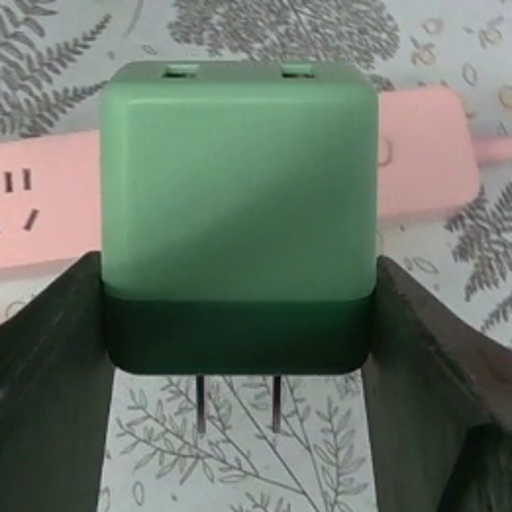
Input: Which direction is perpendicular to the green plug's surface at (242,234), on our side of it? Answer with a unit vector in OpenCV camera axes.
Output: [0.00, 0.37, -0.93]
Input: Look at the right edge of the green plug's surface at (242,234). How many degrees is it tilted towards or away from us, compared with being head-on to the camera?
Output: Towards by 1 deg
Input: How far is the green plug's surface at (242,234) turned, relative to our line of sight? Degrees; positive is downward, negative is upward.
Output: 20
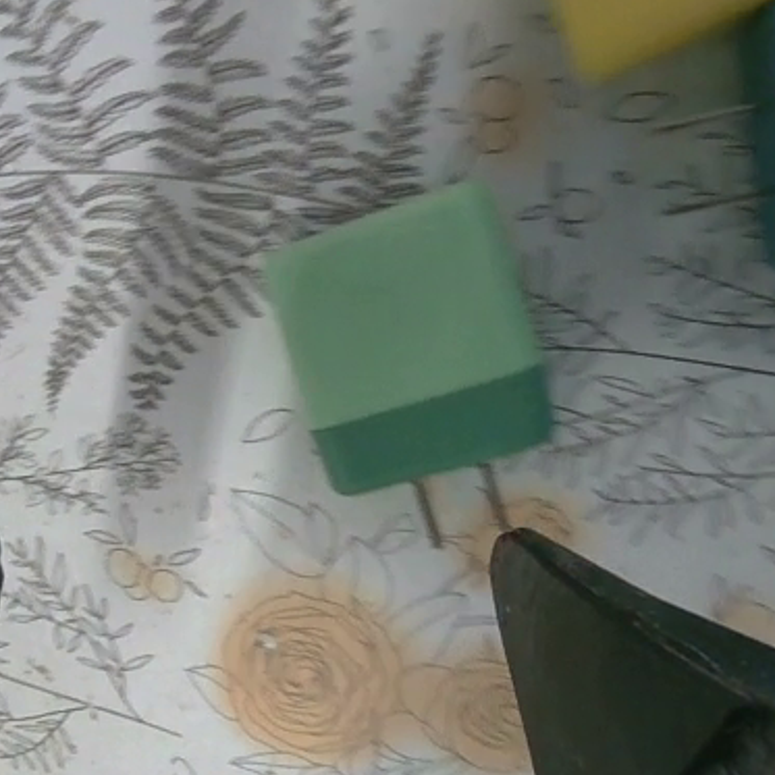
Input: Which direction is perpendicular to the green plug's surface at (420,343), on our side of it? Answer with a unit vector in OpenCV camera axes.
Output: [-0.16, 0.18, -0.97]
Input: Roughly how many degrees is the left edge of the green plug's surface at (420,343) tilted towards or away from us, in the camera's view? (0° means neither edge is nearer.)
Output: Away by 7 deg
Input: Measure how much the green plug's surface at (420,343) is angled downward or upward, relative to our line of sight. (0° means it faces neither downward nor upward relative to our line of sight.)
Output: Down by 8 deg
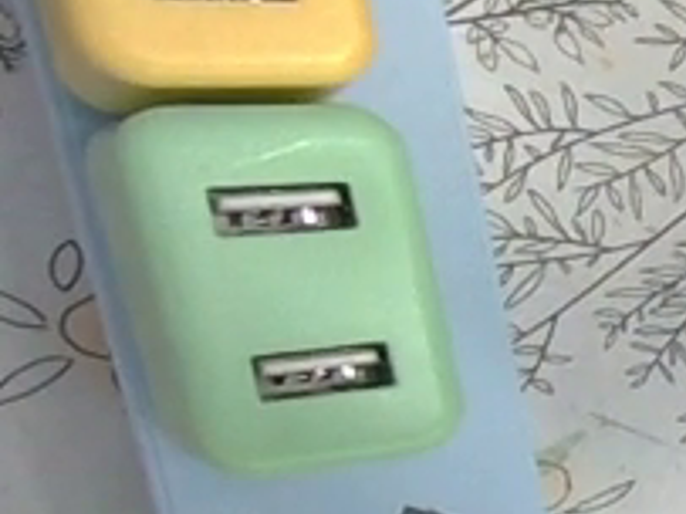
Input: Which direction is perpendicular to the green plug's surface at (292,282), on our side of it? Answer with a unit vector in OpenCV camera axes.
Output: [0.13, -0.01, -0.99]
